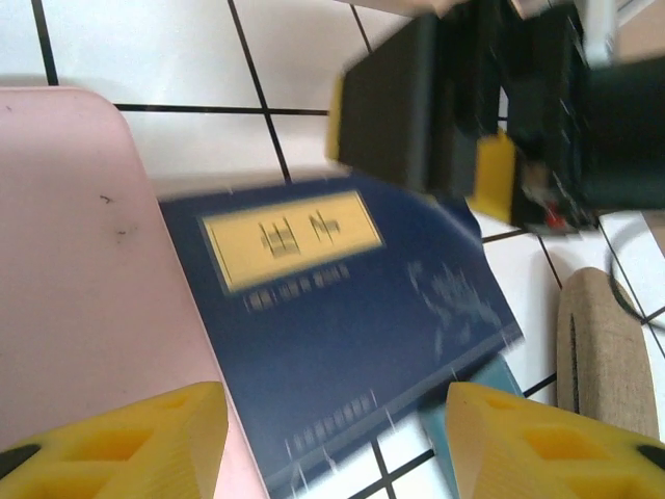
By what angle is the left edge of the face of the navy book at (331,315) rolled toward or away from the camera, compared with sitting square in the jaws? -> toward the camera by 26 deg
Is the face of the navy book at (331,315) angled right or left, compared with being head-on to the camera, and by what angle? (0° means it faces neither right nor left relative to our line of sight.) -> right by 27 deg
